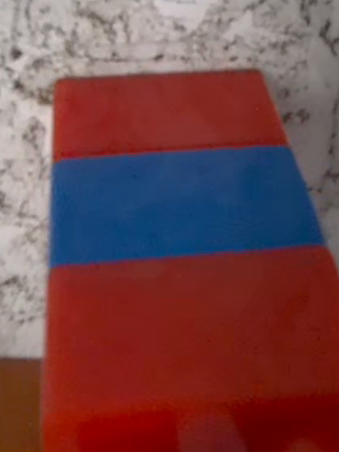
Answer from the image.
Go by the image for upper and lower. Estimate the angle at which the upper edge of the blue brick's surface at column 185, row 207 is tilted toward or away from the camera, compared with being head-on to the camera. away by 52°
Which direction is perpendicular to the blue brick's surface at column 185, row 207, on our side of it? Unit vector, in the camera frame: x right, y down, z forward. x=0.01, y=-0.77, z=-0.64
